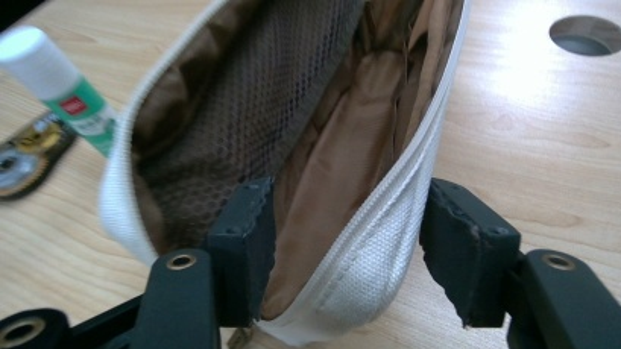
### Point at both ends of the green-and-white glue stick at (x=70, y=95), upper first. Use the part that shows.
(x=10, y=29) and (x=117, y=149)

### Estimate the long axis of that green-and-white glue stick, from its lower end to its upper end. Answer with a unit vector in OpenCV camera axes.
x=-0.13, y=-0.62, z=-0.77

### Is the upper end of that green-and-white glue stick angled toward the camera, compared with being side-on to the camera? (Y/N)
Y

